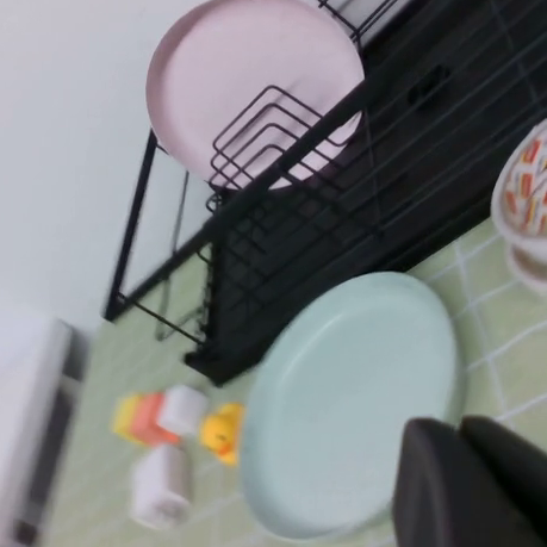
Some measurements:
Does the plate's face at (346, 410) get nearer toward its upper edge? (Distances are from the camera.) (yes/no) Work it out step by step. Normal (right, down, forward): [-0.72, -0.47, -0.51]
Result: no
